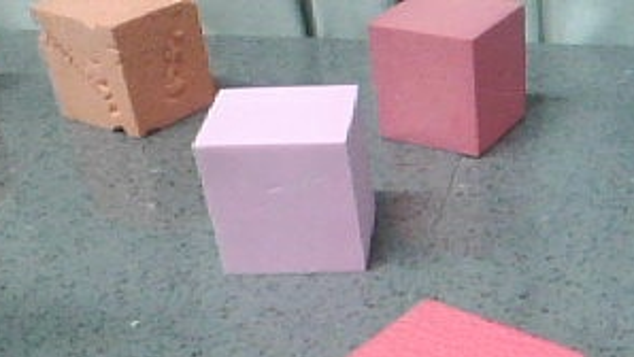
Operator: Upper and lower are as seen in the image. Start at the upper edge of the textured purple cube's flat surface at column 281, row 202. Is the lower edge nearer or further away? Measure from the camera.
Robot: Further away
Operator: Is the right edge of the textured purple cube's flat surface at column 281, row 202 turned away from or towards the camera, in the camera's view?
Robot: Towards
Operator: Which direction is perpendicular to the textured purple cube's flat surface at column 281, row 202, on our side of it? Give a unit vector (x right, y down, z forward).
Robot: [-0.12, 0.44, -0.89]
